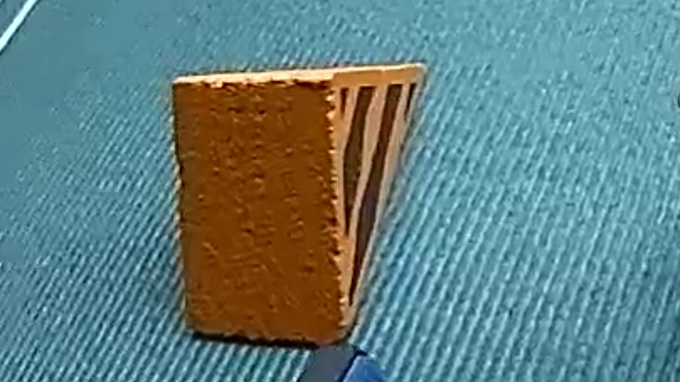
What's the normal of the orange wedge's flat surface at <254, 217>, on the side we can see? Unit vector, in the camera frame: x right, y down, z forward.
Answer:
[-0.42, 0.14, -0.90]
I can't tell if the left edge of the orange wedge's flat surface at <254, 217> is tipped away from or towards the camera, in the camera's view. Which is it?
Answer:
Away
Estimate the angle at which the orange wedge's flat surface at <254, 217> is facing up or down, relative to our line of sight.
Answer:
Down by 11°
